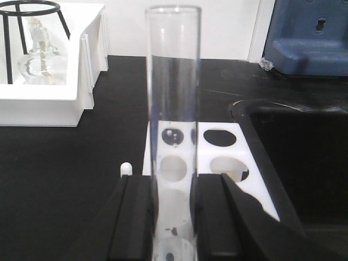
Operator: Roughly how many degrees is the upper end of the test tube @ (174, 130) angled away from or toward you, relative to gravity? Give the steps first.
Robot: Ends: upper (177, 5); lower (171, 260)
Axis, lower to upper (right, down, forward): x=0.02, y=-0.93, z=-0.36
Up: x=0.05, y=-0.81, z=-0.58
Result: 14° away
